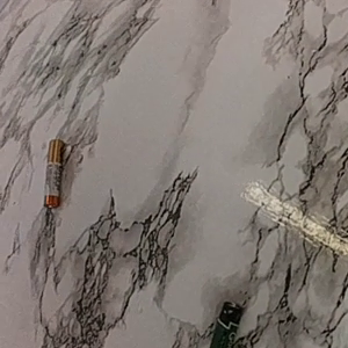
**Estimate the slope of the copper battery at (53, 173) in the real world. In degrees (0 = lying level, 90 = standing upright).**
0 degrees

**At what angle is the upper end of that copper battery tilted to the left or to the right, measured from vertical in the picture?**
to the right by 4 degrees

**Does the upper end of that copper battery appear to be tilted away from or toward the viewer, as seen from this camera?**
away from the viewer

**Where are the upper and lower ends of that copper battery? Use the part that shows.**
(56, 139) and (52, 207)

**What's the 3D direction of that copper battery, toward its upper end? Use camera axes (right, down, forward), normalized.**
[-0.03, -0.95, 0.31]

